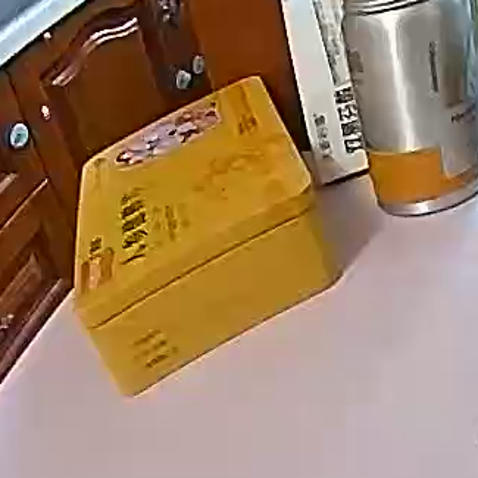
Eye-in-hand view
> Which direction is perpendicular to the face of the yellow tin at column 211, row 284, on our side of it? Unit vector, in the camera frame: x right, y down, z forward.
x=0.12, y=0.33, z=-0.94
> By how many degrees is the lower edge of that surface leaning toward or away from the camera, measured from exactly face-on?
away by 22°
